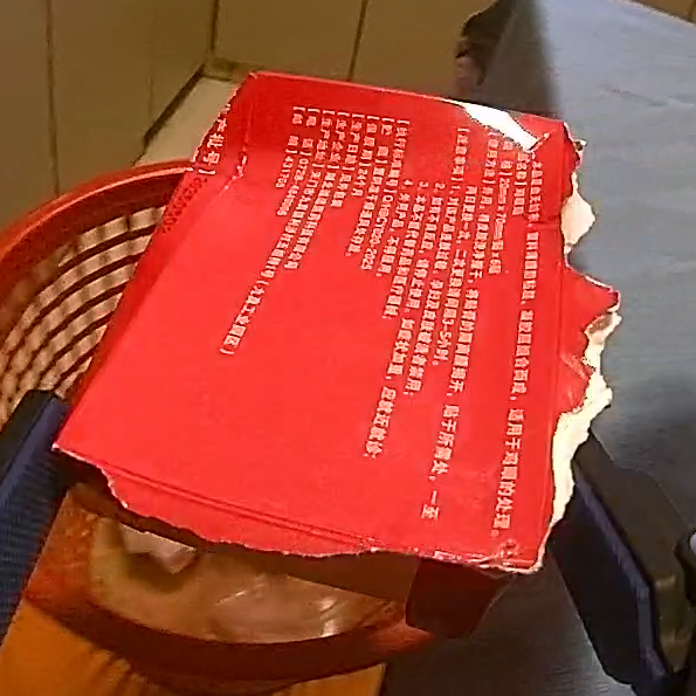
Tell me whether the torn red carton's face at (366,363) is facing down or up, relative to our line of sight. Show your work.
Normal (right, down, forward): x=0.00, y=-0.62, z=-0.78
Result: Up
